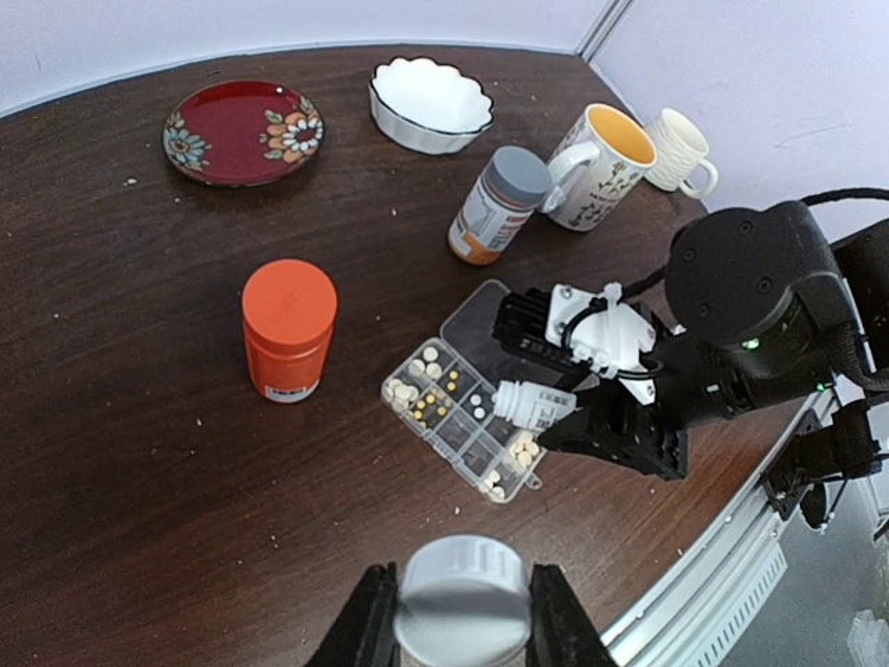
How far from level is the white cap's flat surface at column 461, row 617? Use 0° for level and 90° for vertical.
37 degrees
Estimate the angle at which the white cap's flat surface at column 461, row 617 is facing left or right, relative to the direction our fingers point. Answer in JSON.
{"direction": "left", "degrees": 3}
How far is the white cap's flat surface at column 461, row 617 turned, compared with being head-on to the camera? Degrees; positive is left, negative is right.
4
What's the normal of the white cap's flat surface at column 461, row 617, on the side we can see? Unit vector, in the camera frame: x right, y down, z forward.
(-0.09, 0.04, -1.00)
